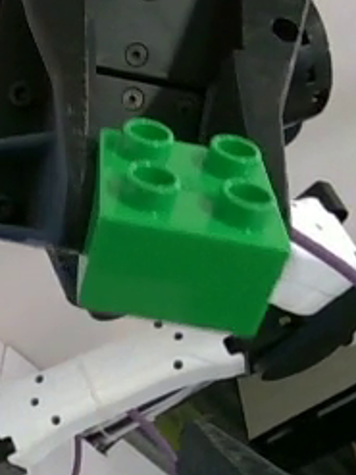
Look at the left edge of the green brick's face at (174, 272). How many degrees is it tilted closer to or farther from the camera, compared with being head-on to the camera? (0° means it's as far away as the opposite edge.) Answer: closer by 7 degrees
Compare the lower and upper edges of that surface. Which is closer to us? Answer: upper
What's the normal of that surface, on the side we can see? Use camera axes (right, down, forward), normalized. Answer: [0.09, 0.63, -0.77]
